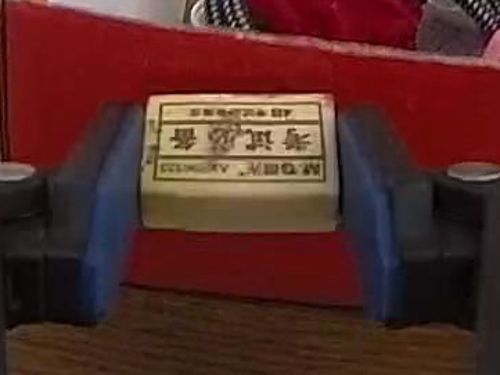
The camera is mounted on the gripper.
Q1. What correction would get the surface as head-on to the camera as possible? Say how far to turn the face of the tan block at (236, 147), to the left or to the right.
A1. turn it 2° right

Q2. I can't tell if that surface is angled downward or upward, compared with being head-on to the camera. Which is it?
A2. up

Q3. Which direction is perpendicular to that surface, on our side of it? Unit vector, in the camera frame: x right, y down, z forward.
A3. [-0.02, -0.63, -0.78]

